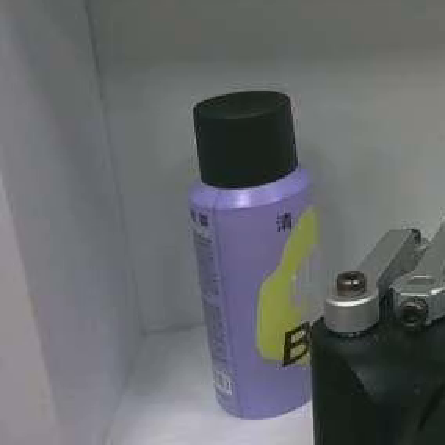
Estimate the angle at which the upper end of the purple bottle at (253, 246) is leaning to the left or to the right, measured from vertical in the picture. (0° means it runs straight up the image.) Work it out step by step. Ends: upper (241, 92); lower (267, 417)
Result: left by 5°
